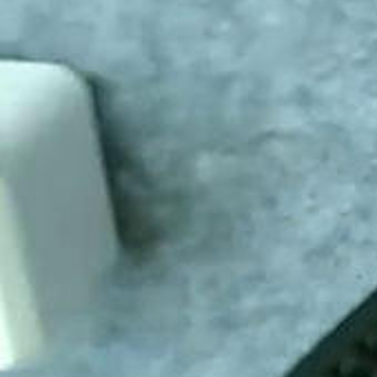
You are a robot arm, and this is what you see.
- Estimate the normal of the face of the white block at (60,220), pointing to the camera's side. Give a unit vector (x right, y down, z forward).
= (0.92, 0.05, -0.40)
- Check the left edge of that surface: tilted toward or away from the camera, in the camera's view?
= Toward
